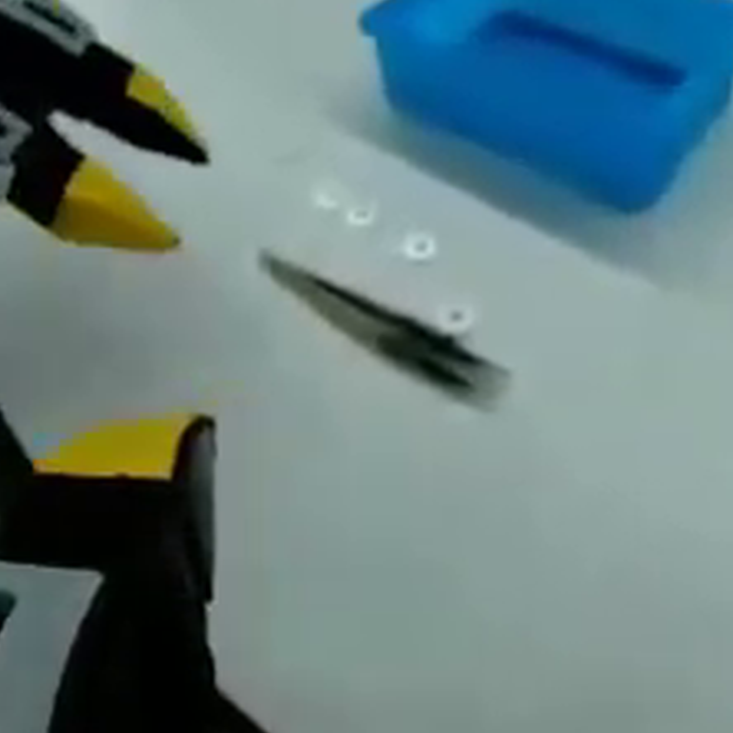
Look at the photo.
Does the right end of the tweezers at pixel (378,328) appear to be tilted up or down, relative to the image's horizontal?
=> Down.
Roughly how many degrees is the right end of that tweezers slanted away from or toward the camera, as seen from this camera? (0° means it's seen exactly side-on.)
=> 29° toward.
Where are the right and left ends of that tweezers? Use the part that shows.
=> (502,394) and (259,255)
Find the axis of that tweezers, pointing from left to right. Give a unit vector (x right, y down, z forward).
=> (0.76, 0.46, -0.46)
